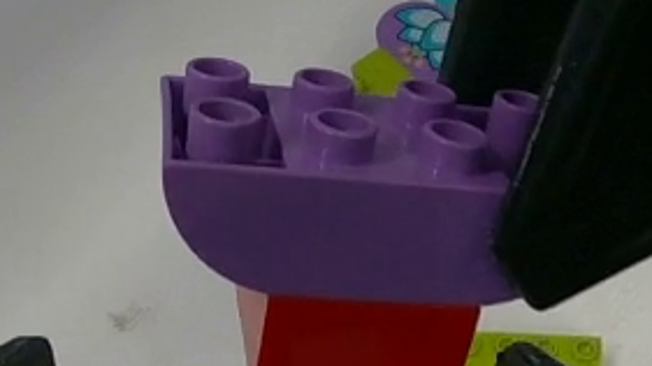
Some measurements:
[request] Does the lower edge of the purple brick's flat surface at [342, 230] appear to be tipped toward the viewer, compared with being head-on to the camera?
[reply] Nope.
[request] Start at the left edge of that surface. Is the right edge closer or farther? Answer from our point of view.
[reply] Farther.
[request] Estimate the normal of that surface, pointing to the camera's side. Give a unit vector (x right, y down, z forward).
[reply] x=0.14, y=0.37, z=-0.92
